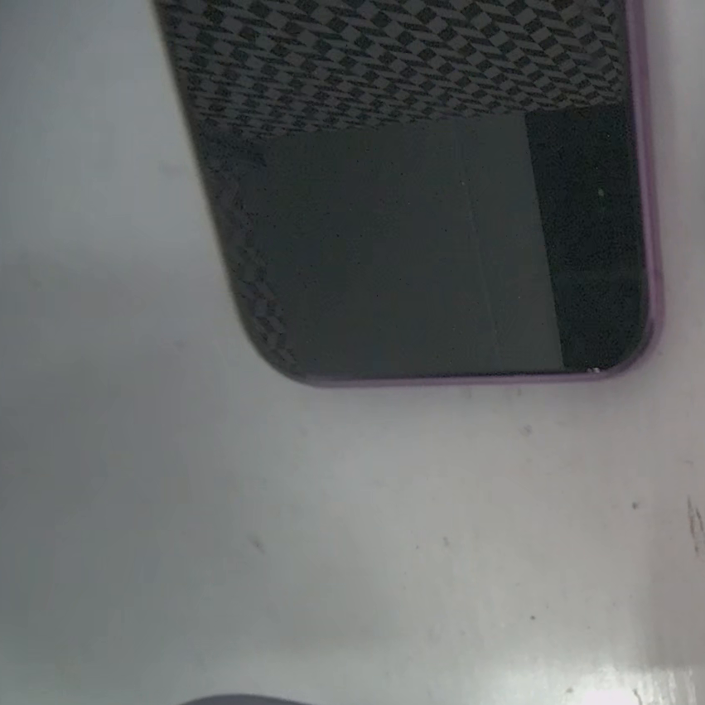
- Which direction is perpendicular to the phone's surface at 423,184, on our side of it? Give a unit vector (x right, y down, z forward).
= x=-0.58, y=0.06, z=-0.81
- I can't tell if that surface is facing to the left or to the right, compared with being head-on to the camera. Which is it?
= left
